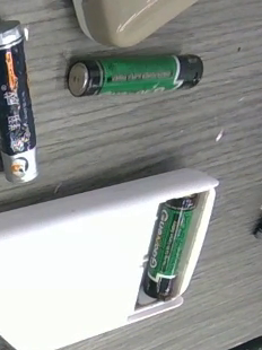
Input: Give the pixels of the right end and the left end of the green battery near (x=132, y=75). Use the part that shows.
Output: (x=203, y=69) and (x=68, y=80)
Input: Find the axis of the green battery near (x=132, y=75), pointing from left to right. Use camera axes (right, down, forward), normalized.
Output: [0.73, -0.10, 0.67]
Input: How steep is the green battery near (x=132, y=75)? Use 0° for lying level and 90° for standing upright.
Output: 2°
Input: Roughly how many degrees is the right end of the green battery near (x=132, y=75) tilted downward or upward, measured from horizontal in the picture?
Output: Up by 5°
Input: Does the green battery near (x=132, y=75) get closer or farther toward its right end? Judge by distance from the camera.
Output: Farther
